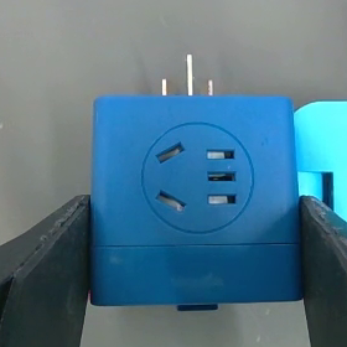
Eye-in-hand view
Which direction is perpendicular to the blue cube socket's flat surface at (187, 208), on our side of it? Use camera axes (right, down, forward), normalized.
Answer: x=0.01, y=-0.12, z=-0.99
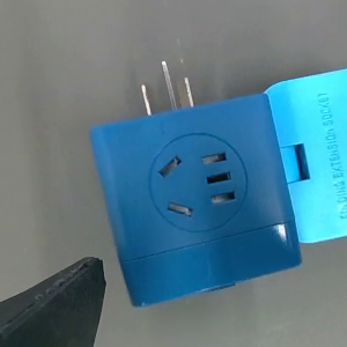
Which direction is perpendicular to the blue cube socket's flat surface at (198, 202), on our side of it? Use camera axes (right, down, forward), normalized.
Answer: x=0.02, y=-0.04, z=-1.00
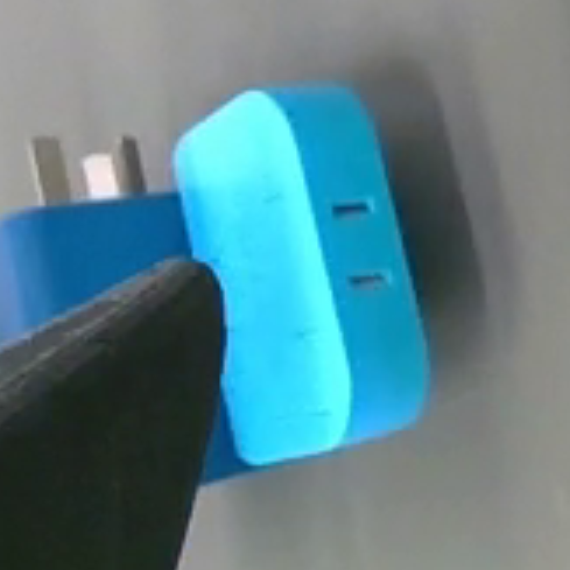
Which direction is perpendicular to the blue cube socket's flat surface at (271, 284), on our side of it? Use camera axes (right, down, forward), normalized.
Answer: x=-0.82, y=0.13, z=-0.56
